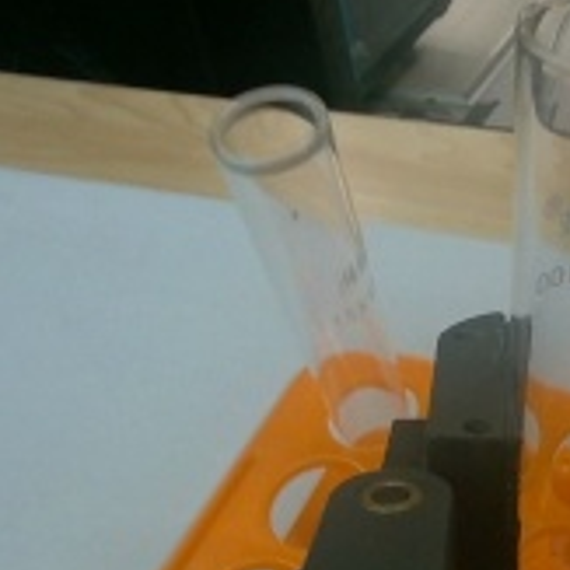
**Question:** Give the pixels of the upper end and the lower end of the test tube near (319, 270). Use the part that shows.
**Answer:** (249, 92) and (383, 432)

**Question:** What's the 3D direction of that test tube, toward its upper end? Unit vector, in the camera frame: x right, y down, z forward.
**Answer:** x=-0.28, y=-0.64, z=-0.72

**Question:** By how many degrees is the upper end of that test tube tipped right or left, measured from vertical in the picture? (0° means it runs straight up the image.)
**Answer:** 22° left

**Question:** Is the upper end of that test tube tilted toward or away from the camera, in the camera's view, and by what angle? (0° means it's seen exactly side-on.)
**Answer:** 49° toward the camera

